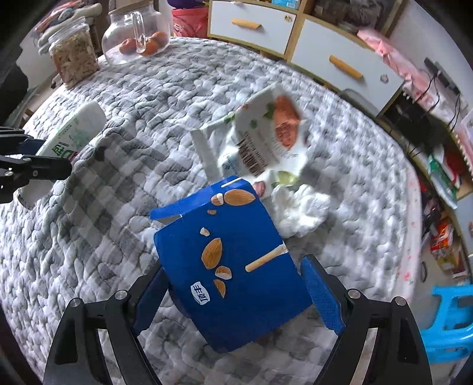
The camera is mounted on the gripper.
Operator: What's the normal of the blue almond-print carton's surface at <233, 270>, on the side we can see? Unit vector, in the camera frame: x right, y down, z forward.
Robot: (0.06, -0.34, -0.94)
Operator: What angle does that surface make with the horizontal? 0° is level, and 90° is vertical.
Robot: 6 degrees.
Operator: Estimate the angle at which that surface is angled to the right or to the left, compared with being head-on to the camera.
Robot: 2 degrees to the right.
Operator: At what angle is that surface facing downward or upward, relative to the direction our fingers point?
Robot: 30 degrees upward.
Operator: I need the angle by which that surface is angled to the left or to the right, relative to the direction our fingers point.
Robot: 4 degrees to the right.
